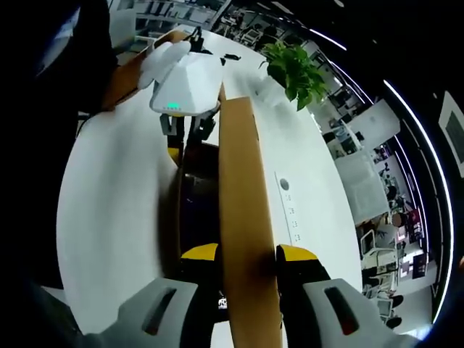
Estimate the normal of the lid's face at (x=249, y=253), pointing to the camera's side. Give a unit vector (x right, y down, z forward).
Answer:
(-0.13, -0.58, -0.80)
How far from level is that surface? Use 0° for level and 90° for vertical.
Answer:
36 deg
